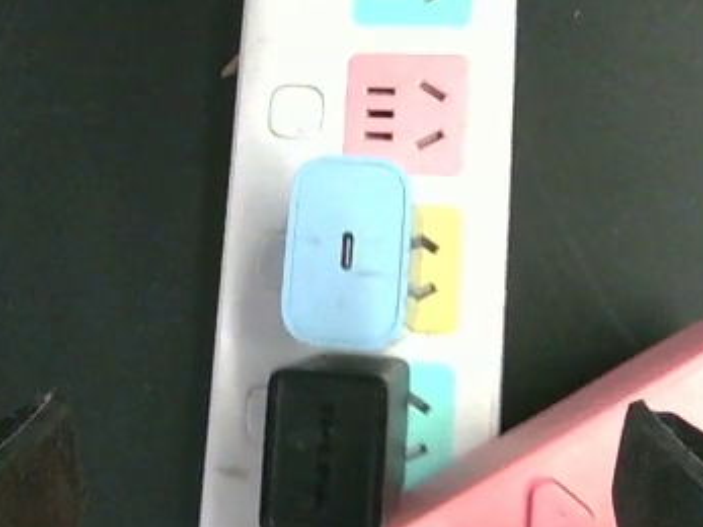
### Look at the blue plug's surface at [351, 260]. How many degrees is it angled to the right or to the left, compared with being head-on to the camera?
5 degrees left.

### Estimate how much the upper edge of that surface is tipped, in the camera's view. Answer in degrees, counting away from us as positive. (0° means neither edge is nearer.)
4

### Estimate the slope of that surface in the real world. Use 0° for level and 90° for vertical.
5 degrees.

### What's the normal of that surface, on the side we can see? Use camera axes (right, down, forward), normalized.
(-0.10, -0.07, -0.99)

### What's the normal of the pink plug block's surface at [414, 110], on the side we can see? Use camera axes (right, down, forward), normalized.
(-0.14, -0.04, -0.99)

